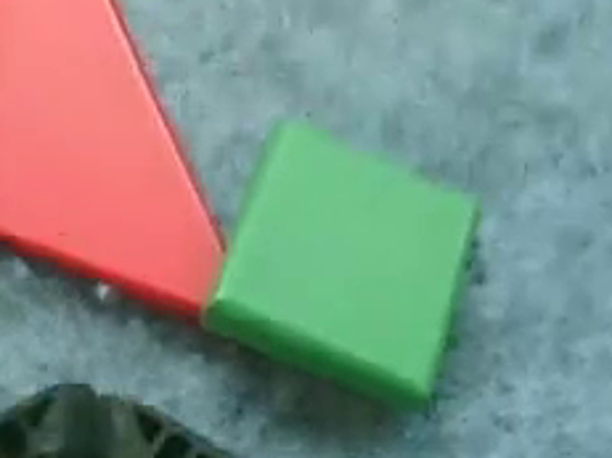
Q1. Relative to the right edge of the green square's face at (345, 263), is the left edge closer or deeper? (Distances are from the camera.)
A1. closer

